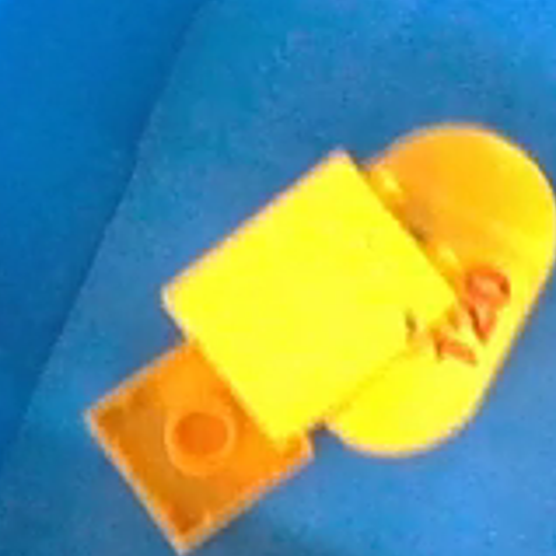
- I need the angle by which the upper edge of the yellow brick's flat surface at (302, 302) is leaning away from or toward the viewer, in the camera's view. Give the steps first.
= Normal (right, down, forward): (-0.03, -0.13, -0.99)
Result: away from the viewer by 6 degrees
